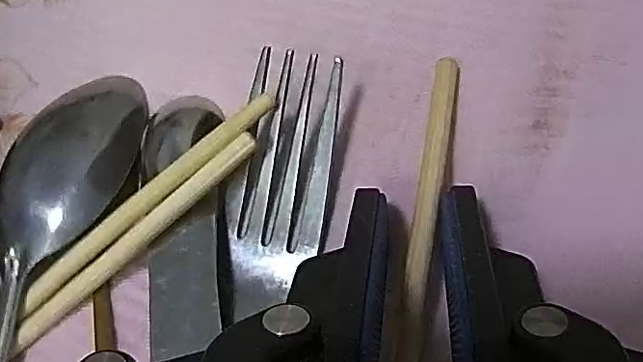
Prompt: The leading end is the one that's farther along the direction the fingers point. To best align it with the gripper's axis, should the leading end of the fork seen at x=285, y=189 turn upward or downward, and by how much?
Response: Turn it 48 degrees down

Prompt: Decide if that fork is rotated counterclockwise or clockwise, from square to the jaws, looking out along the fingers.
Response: CW

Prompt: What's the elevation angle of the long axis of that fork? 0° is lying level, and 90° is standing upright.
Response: 3 degrees

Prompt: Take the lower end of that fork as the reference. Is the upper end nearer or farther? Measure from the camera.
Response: Farther

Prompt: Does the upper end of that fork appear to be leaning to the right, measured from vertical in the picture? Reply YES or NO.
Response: YES

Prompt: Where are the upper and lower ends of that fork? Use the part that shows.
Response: x=328, y=55 and x=246, y=324

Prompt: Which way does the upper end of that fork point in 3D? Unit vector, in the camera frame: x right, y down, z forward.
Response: x=0.28, y=-0.94, z=0.22

